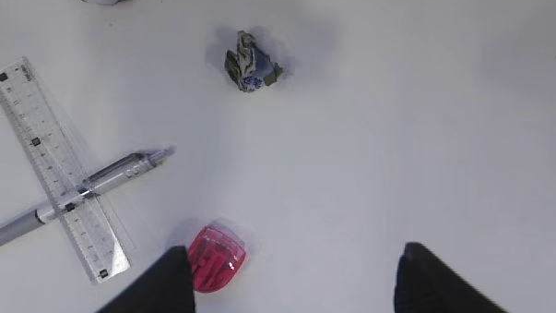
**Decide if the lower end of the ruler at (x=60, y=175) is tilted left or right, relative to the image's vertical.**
right

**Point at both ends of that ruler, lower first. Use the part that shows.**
(x=112, y=276) and (x=3, y=63)

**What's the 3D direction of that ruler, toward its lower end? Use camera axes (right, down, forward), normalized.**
[0.43, 0.90, 0.03]

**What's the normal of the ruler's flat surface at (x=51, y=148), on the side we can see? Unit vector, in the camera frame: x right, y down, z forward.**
[0.02, 0.04, -1.00]

